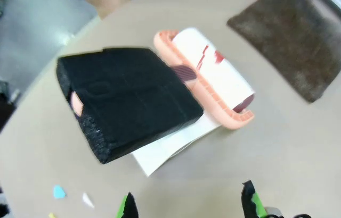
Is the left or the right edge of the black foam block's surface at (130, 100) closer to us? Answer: Left.
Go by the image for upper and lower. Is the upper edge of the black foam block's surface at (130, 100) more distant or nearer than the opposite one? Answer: More distant.
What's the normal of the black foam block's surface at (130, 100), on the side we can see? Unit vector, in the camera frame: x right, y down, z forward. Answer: [0.45, -0.60, -0.66]
